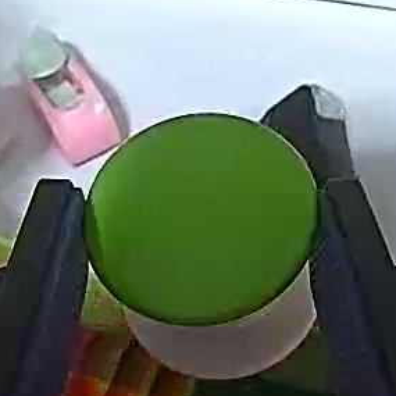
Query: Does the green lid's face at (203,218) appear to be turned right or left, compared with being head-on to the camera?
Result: Left.
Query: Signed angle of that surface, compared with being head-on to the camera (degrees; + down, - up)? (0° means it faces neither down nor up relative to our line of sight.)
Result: -24
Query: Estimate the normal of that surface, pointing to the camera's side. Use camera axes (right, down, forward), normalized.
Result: x=-0.17, y=-0.43, z=-0.89
